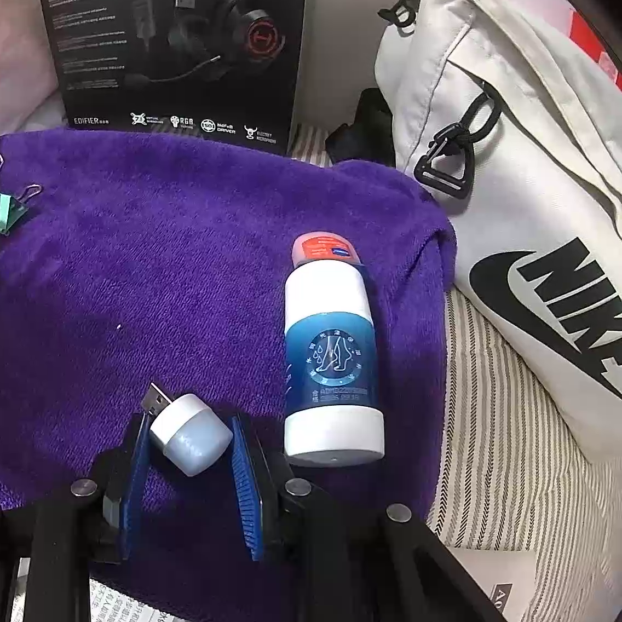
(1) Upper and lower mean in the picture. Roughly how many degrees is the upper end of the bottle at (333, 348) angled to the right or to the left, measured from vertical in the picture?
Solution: 1° to the left
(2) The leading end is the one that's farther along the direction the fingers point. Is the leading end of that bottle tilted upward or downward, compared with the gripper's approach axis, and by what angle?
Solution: 45° upward
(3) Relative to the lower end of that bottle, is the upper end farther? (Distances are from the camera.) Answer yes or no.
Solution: yes
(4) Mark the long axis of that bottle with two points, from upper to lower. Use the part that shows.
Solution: (325, 231) and (329, 466)
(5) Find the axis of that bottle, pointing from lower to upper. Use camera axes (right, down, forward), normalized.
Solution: (0.00, -0.80, 0.60)
